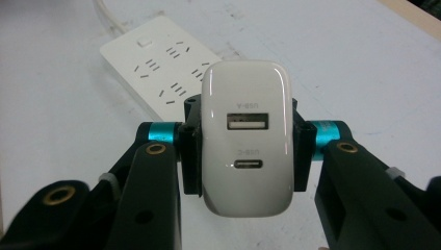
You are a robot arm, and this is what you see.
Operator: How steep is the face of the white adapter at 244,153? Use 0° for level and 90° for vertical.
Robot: 27°.
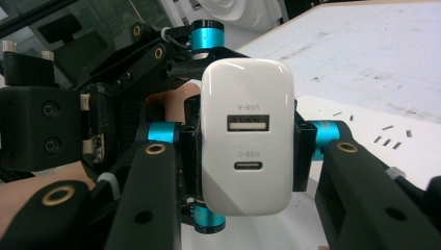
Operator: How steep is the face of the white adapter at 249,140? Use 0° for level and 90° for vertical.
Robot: 63°.
